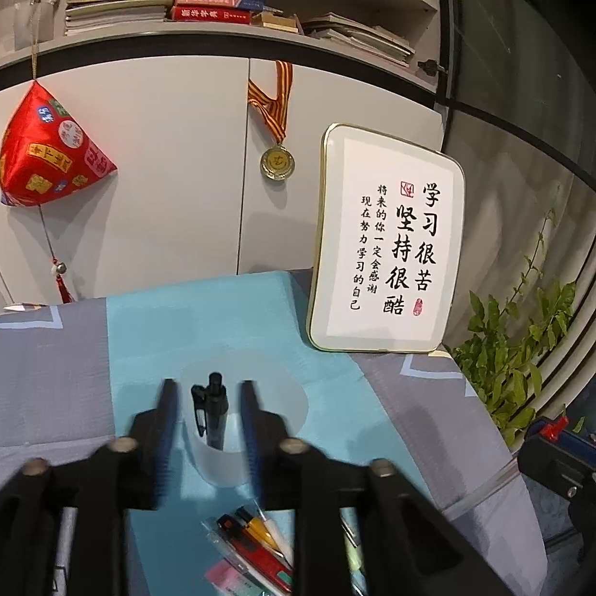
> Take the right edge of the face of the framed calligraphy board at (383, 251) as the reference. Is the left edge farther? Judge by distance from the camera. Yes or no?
No.
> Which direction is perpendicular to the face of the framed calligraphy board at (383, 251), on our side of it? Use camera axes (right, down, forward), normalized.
(0.21, 0.26, -0.94)
